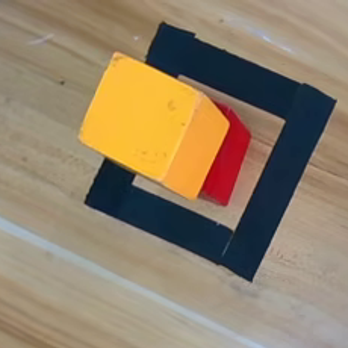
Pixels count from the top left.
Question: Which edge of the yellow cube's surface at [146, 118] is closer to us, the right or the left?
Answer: the right edge

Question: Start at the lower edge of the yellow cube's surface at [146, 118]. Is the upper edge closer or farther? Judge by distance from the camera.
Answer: farther

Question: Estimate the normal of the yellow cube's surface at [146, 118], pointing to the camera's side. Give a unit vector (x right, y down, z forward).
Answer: (-0.34, -0.22, -0.91)

